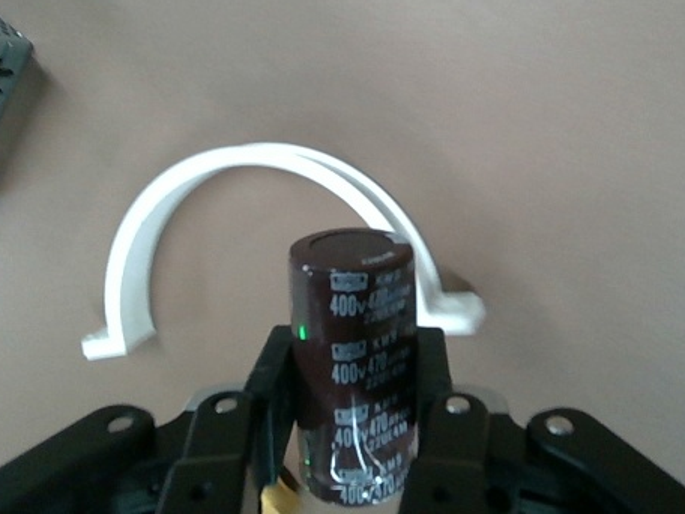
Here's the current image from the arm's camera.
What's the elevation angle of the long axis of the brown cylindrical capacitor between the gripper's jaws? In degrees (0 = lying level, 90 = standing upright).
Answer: 2 degrees.
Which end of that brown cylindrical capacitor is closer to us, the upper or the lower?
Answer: Upper.
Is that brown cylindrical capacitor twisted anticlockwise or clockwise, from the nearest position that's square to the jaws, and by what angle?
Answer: Anticlockwise by 2 degrees.
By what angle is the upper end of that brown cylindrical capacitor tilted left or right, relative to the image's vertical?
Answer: Left by 4 degrees.
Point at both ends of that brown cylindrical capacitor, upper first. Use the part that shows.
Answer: (344, 229) and (364, 505)
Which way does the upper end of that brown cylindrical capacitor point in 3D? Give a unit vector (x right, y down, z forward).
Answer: (-0.07, -0.95, -0.31)
